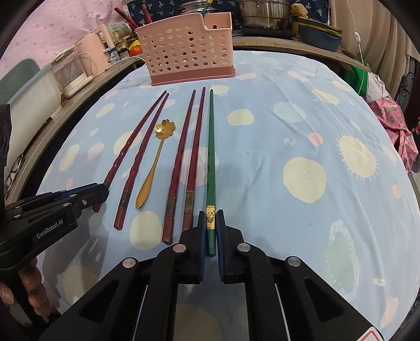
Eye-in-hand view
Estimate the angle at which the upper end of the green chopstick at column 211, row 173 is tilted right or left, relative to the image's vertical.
0°
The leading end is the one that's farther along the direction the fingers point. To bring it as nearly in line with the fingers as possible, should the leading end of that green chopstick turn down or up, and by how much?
turn it 40° down
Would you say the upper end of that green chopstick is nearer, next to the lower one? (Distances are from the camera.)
no
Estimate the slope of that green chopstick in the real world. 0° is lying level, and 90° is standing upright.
2°
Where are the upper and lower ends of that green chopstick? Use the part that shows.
column 211, row 89 and column 210, row 257
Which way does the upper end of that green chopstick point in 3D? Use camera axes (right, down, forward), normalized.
x=0.01, y=-0.79, z=0.61
